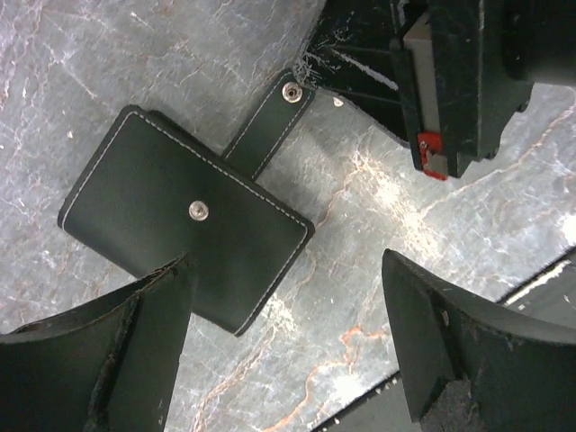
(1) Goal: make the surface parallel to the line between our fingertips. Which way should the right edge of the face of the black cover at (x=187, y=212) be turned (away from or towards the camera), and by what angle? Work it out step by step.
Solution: Normal (right, down, forward): [0.06, 0.22, -0.97]
Line between the fingertips: [1.00, 0.00, -0.01]
Result: turn it towards the camera by 4 degrees
